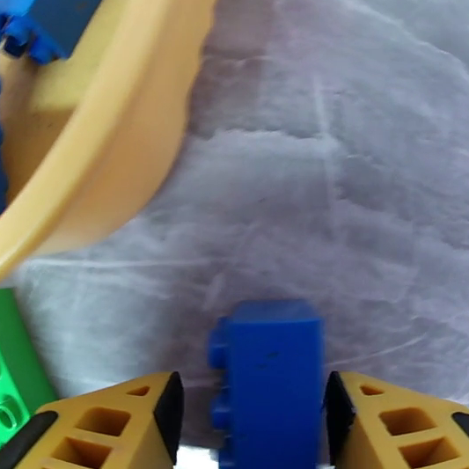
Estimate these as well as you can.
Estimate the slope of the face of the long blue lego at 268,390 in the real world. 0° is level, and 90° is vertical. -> 3°
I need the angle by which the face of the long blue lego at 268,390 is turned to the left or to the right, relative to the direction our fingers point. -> Left by 1°
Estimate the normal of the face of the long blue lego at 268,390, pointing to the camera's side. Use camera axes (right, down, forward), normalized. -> x=-0.06, y=0.01, z=-1.00
